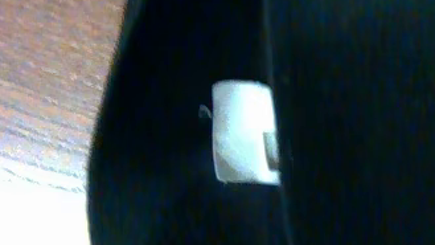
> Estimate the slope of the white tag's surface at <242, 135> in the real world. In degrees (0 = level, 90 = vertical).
11°.
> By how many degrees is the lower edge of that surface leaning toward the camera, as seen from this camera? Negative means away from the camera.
-9
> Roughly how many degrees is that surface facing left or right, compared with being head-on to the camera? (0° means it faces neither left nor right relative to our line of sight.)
Left by 12°.
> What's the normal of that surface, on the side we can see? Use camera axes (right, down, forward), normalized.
x=-0.26, y=0.12, z=-0.96
